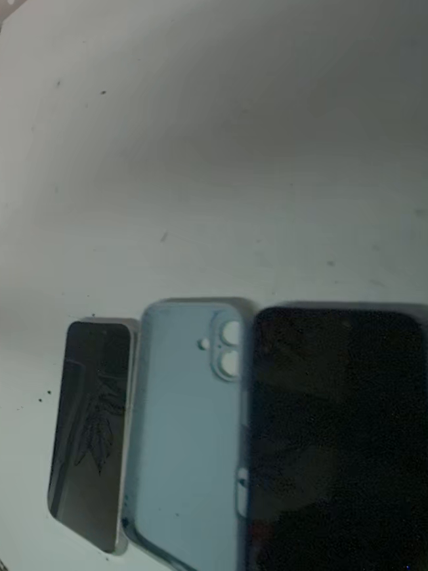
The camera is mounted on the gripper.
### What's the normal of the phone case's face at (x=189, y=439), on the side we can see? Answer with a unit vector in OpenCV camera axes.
(-0.63, -0.28, -0.72)

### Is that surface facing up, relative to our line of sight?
Yes.

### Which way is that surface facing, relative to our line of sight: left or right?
Left.

